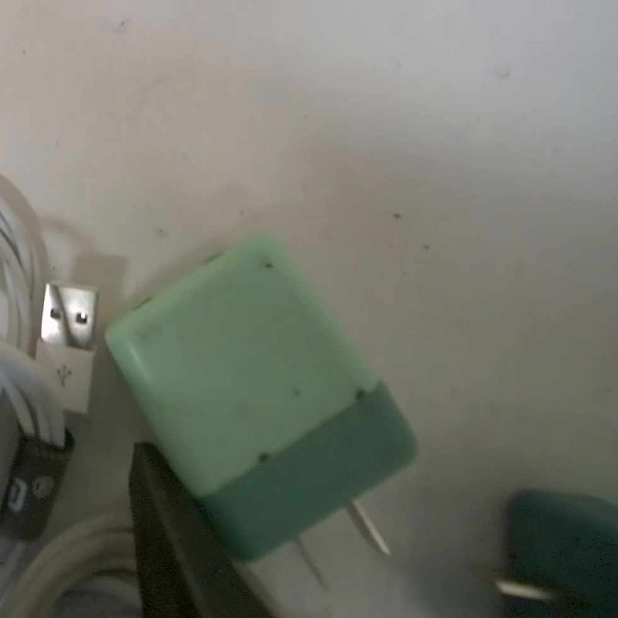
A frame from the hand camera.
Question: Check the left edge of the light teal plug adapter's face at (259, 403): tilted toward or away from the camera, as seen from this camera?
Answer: Toward.

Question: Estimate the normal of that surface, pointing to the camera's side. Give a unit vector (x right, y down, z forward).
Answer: [0.44, -0.07, -0.90]

